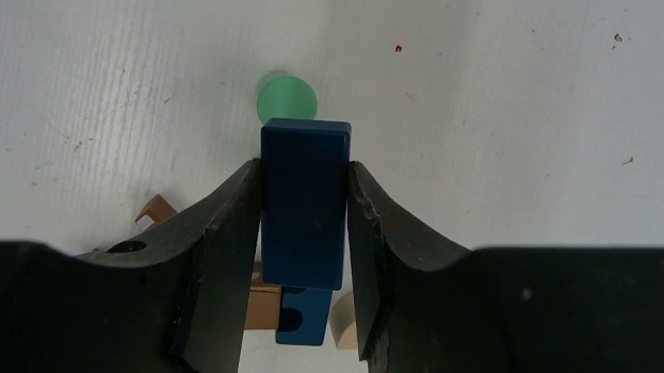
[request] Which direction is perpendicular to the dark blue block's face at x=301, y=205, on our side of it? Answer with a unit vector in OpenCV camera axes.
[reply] [-0.06, 0.40, -0.91]
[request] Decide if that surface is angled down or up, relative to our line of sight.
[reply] down
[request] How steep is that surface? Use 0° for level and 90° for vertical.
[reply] 16 deg
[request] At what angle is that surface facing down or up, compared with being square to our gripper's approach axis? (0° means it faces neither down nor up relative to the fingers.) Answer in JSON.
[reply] {"direction": "up", "degrees": 35}
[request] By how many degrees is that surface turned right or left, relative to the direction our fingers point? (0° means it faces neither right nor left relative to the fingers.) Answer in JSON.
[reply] {"direction": "left", "degrees": 6}
